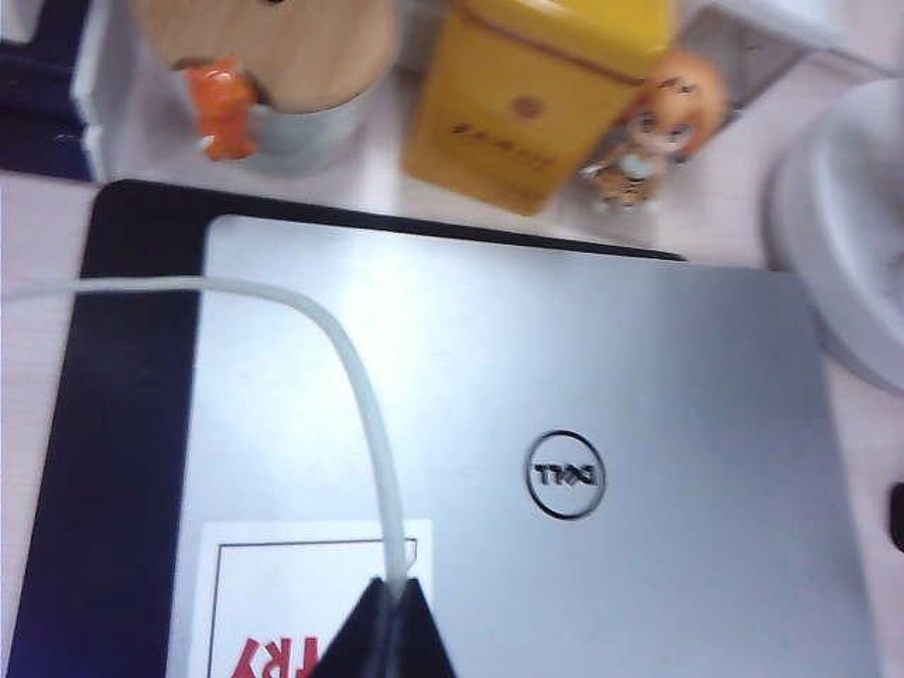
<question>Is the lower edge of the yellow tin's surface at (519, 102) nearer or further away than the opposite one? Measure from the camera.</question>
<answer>Further away.</answer>
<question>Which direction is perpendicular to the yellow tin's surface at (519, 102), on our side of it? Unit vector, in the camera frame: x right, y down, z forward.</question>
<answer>[-0.20, 0.92, -0.34]</answer>
